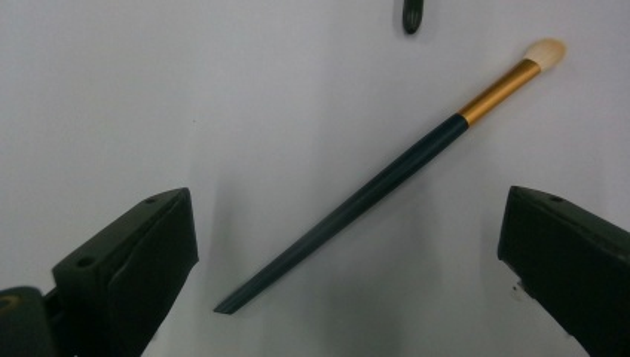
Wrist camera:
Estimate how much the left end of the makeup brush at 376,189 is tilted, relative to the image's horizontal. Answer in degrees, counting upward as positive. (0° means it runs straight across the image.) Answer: -38
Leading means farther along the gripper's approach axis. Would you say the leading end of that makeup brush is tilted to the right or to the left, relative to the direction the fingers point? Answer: right
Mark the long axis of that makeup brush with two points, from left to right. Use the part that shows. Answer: 218,314 and 560,42
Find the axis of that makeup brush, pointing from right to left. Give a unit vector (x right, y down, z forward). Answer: [-0.79, 0.61, -0.07]
